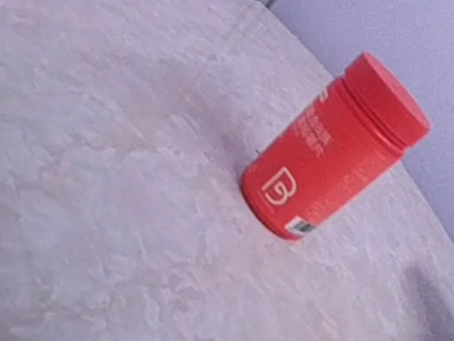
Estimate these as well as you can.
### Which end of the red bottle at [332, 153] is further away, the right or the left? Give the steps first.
Ends: left [261, 220]; right [400, 84]
Axis, right to left (right, down, forward): [-0.61, 0.65, 0.44]
Result: left

